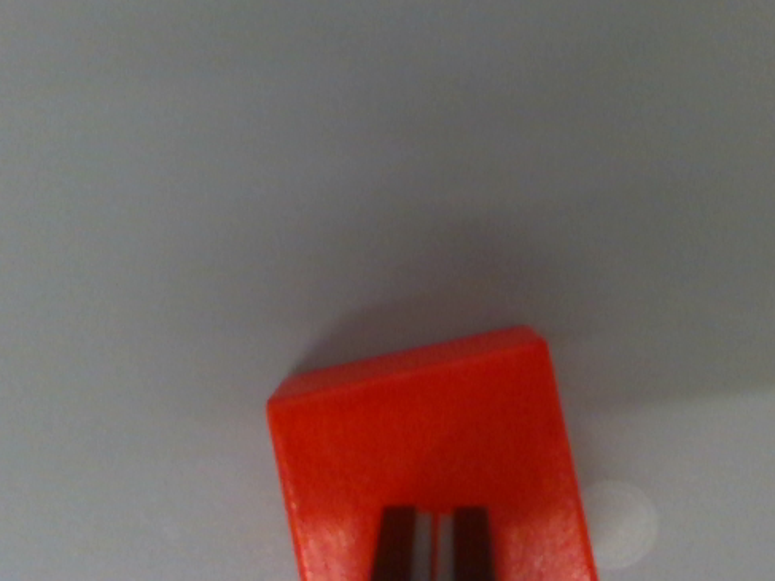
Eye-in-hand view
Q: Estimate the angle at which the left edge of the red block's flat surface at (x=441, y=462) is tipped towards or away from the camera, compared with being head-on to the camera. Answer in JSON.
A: {"direction": "towards", "degrees": 3}
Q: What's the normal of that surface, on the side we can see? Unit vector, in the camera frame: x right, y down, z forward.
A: [0.00, 0.04, -1.00]
